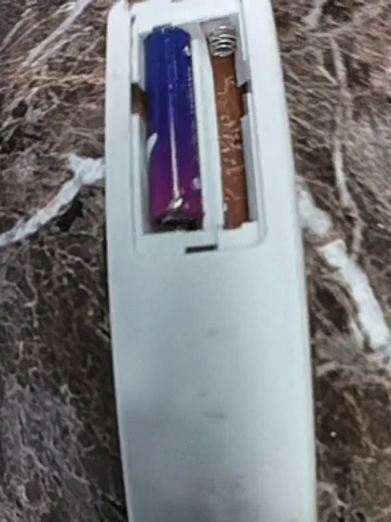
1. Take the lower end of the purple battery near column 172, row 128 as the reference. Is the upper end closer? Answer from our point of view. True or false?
false
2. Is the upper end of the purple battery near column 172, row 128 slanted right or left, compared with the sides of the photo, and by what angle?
left by 4°
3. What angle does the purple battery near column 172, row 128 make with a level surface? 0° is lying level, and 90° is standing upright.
1°
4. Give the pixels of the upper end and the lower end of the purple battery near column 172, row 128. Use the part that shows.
column 165, row 27 and column 179, row 228
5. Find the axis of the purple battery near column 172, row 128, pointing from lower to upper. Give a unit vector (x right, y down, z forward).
x=-0.08, y=-0.98, z=0.18
